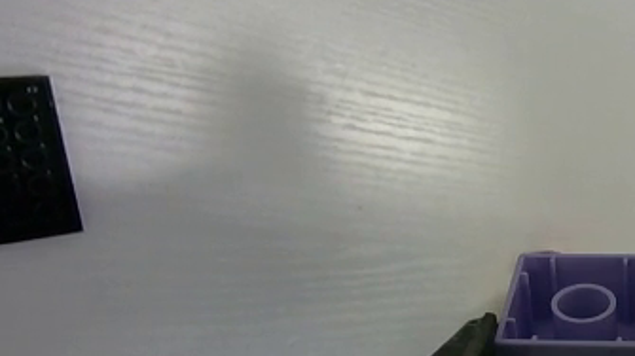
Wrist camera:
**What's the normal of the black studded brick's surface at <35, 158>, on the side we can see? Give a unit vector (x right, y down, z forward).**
(0.44, 0.12, -0.89)

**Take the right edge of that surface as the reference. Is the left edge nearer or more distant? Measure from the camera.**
nearer

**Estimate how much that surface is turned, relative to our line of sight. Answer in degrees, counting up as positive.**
-6

